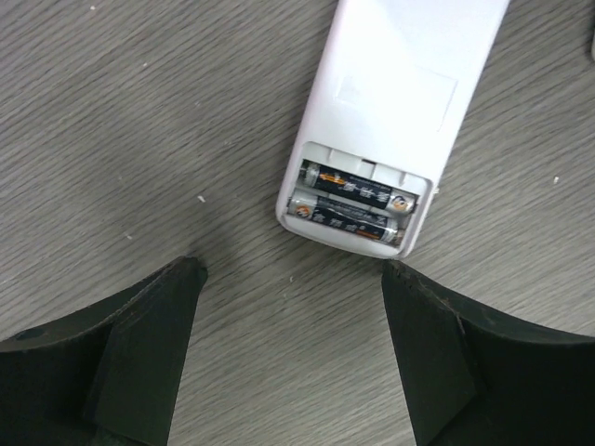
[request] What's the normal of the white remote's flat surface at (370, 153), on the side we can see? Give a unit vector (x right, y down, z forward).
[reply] x=-0.05, y=0.23, z=-0.97
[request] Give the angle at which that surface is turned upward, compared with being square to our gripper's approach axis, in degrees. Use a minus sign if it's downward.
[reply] 37
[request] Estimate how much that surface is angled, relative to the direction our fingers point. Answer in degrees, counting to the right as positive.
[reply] -4
